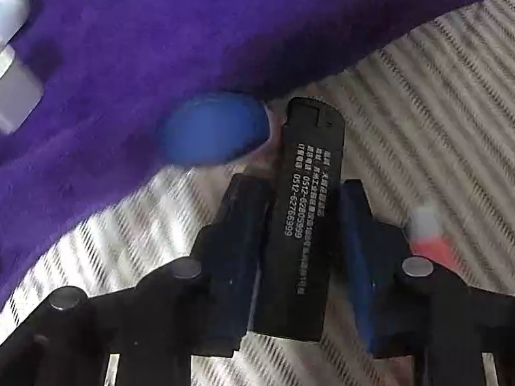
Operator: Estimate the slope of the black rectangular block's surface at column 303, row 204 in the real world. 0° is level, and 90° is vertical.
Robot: 9 deg
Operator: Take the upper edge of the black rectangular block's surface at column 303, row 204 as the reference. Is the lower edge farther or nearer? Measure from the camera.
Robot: nearer
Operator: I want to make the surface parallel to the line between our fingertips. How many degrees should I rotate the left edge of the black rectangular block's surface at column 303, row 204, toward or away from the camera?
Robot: turn it 8 deg away from the camera
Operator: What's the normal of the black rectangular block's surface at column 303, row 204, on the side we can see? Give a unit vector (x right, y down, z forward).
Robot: (0.06, -0.27, -0.96)
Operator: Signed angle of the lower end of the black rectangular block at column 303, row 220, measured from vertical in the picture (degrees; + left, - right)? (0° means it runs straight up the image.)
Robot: 8
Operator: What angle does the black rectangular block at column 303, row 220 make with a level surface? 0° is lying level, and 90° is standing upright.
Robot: 3 deg
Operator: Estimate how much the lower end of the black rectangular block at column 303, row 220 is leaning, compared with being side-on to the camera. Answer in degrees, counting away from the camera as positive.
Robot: -14
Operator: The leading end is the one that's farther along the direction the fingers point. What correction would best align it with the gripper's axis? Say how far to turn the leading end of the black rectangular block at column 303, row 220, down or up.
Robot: turn it 43 deg down
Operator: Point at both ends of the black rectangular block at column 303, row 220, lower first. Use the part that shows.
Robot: column 286, row 339 and column 319, row 99
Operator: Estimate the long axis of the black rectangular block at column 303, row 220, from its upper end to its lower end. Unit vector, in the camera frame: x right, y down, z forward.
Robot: (-0.18, 0.95, -0.27)
